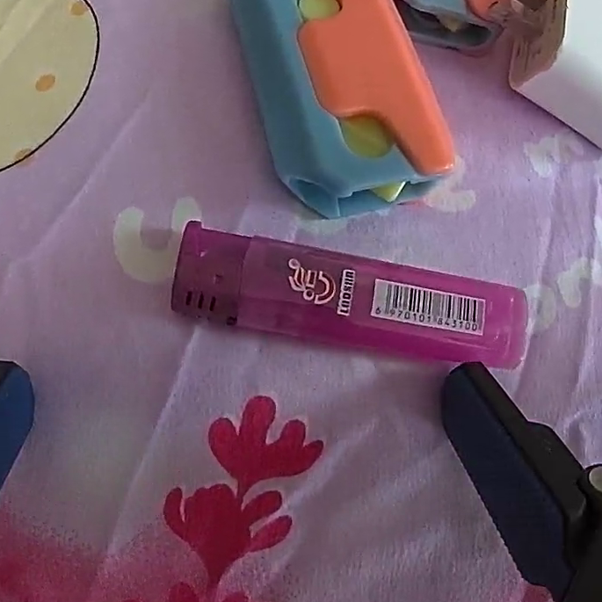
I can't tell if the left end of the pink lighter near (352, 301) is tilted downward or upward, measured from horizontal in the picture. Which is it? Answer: up
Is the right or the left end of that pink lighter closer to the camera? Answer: left
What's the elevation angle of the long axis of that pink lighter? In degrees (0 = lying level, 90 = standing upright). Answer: 4°
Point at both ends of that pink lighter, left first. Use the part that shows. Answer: (175, 266) and (529, 331)
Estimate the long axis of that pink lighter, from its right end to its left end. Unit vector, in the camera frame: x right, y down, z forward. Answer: (-0.97, -0.19, -0.15)
